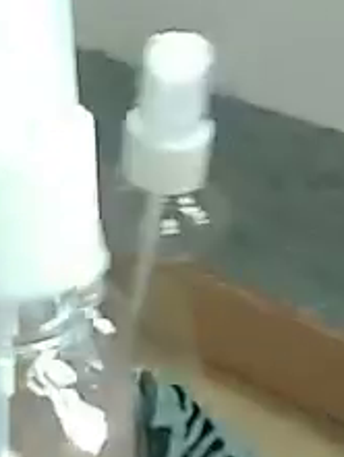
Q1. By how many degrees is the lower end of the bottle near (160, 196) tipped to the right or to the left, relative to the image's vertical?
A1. 7° left

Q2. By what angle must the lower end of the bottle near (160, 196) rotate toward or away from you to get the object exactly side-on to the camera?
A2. turn it 43° toward me

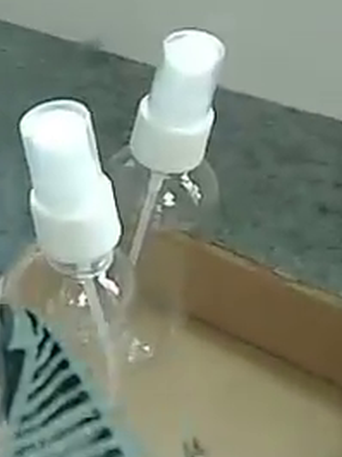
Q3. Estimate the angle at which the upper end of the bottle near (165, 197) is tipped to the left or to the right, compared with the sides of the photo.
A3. 4° right

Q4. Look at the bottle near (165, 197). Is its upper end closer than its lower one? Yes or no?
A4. yes

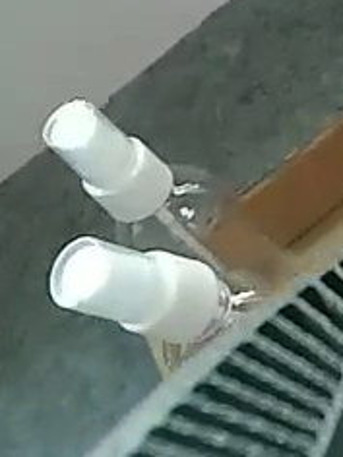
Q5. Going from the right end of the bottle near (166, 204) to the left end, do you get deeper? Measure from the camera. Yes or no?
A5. no

